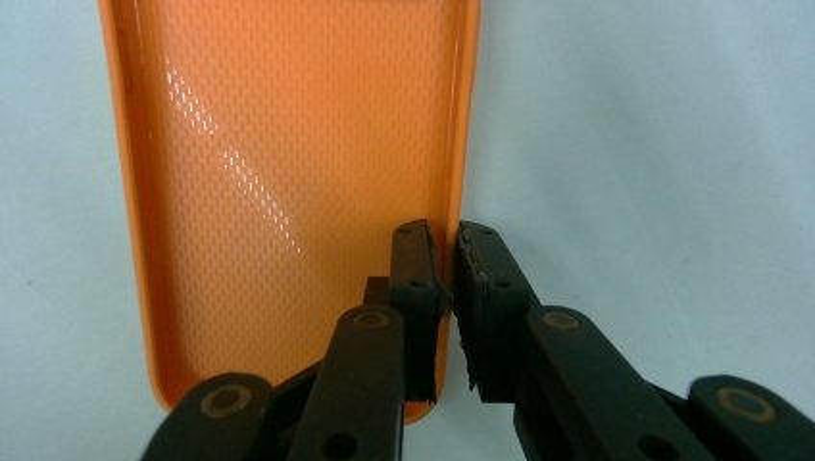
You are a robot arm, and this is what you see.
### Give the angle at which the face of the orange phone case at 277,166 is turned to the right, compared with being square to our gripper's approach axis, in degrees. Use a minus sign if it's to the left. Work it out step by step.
Normal (right, down, forward): [0.07, 0.29, -0.96]
Fingers: [-0.01, -0.31, 0.95]
Result: 3

